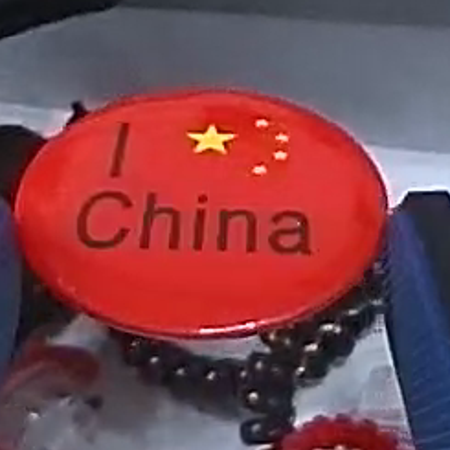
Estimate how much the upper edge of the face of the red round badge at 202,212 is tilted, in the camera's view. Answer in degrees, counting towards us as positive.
-30
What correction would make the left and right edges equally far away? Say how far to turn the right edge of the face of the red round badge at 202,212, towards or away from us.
0 deg
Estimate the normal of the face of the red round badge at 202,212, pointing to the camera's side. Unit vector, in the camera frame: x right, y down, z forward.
[0.01, -0.49, -0.87]
